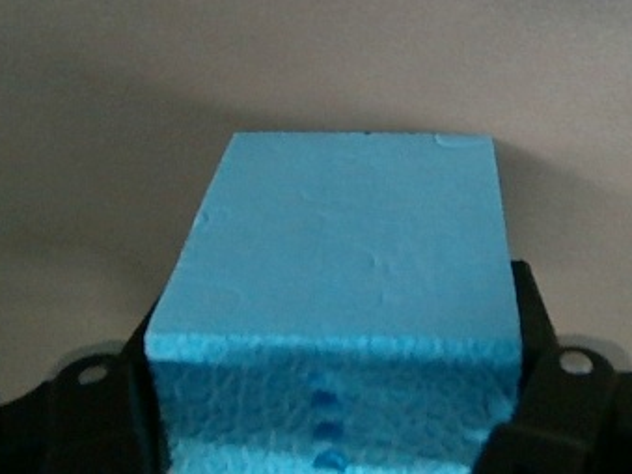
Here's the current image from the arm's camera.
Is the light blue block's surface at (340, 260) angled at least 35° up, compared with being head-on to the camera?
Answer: Yes
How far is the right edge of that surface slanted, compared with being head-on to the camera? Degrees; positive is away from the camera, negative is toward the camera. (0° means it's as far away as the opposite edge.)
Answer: -3
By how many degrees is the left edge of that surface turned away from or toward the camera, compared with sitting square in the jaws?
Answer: Toward by 1°
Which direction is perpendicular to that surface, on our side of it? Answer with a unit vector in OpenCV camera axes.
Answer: x=-0.05, y=-0.77, z=-0.64
